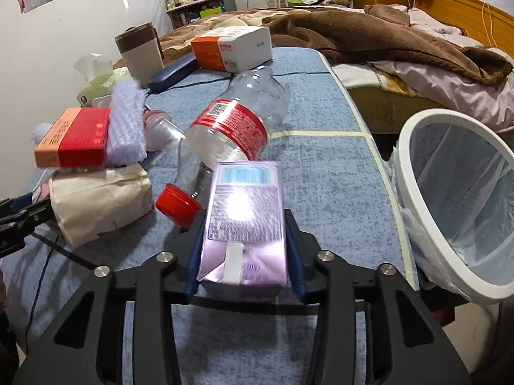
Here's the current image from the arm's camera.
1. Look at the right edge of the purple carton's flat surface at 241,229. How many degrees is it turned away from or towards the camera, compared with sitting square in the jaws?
3 degrees towards the camera.
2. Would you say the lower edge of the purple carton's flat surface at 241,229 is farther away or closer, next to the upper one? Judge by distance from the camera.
Closer.
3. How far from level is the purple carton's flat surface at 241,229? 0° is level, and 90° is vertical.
9 degrees.
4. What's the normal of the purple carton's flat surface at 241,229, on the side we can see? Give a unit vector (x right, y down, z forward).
[0.01, -0.61, -0.79]
